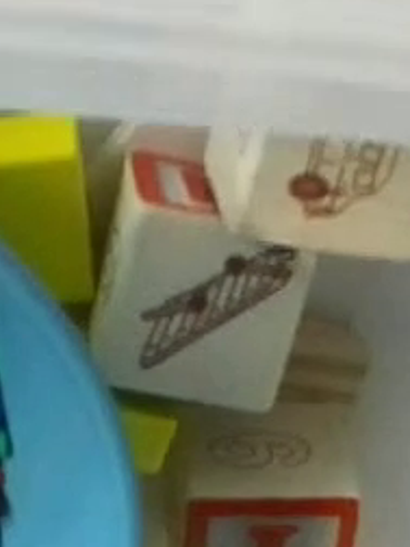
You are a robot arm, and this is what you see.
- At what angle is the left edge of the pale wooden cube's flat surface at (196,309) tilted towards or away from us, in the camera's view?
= 2 degrees towards
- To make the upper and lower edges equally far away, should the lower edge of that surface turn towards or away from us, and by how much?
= turn it 26 degrees towards us
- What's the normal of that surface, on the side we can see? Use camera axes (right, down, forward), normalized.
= (0.03, 0.41, -0.91)
